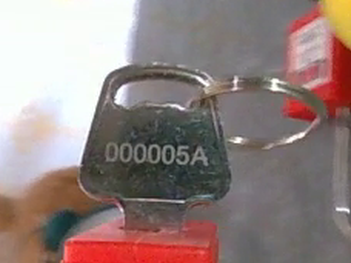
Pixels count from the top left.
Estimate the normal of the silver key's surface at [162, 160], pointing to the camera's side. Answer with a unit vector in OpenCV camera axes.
[0.01, -0.17, -0.99]
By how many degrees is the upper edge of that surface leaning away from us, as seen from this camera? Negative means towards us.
7
